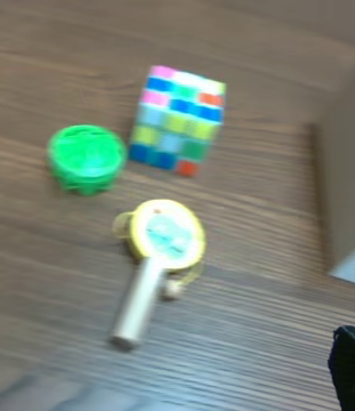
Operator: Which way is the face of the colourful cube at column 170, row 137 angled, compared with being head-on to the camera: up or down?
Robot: Down
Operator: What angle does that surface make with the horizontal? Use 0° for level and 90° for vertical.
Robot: 89°
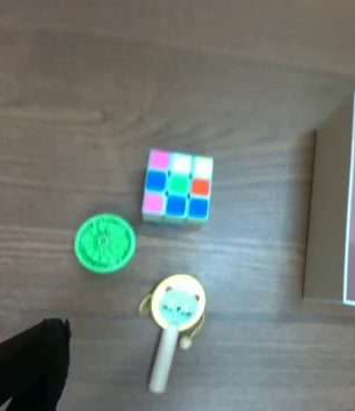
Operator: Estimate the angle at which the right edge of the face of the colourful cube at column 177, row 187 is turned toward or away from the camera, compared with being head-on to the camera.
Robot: 2° away
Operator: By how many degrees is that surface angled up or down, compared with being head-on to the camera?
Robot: 15° up
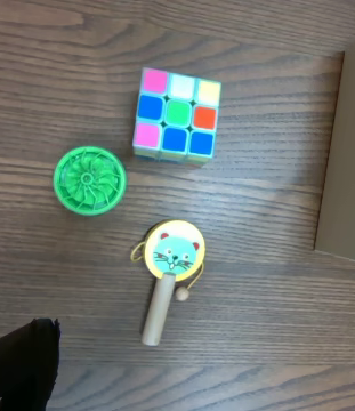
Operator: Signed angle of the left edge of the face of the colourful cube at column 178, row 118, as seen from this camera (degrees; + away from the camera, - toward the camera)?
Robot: -4
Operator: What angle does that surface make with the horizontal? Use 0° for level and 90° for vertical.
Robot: 0°
